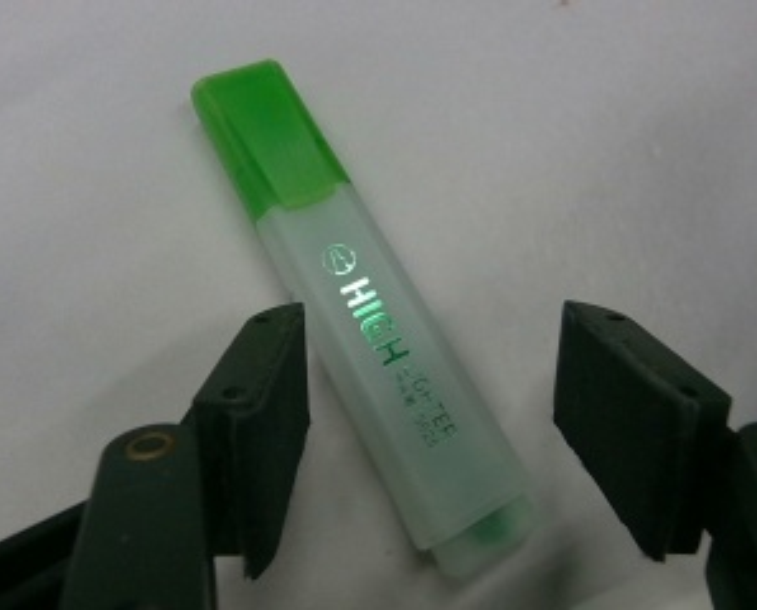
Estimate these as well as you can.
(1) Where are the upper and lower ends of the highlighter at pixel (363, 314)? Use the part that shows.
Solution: (232, 64) and (494, 562)
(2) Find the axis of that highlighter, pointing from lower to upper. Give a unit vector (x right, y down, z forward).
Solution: x=-0.45, y=-0.84, z=0.29
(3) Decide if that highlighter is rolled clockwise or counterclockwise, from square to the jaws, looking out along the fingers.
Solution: counterclockwise
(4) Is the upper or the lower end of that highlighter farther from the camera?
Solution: upper
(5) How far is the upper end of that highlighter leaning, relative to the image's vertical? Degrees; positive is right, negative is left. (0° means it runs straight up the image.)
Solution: -28
